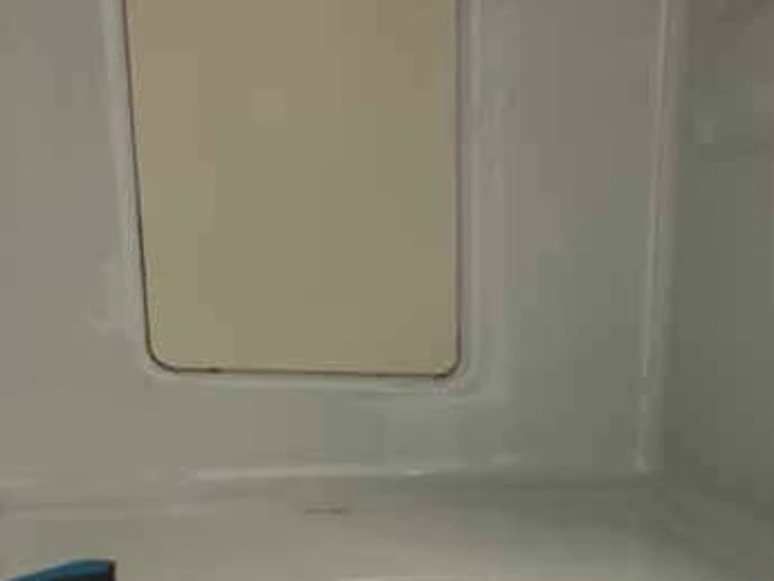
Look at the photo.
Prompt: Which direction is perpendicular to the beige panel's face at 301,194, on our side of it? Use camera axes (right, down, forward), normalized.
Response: x=0.11, y=0.13, z=-0.98

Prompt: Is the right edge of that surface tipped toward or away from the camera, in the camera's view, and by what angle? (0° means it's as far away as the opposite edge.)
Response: away by 3°

